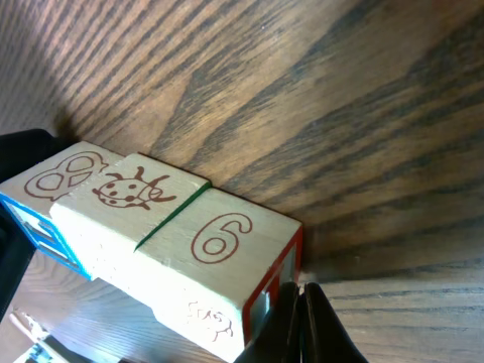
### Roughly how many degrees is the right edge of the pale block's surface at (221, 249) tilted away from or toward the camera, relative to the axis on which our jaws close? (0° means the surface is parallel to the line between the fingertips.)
Away by 4°

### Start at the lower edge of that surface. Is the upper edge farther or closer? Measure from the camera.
Farther

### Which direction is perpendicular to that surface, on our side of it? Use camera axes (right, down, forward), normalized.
(-0.04, -0.77, -0.64)

